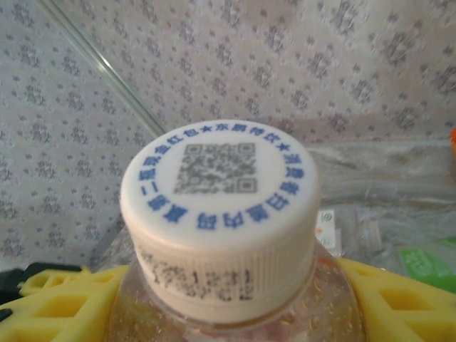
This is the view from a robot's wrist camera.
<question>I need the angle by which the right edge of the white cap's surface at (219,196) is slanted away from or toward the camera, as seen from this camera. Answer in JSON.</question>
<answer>{"direction": "toward", "degrees": 4}</answer>
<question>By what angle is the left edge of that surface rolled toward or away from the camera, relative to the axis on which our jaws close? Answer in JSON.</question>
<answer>{"direction": "away", "degrees": 1}</answer>
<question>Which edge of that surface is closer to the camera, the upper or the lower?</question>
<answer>Lower</answer>
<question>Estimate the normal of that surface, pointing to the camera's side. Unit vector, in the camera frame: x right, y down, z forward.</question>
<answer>(-0.03, -0.74, -0.67)</answer>
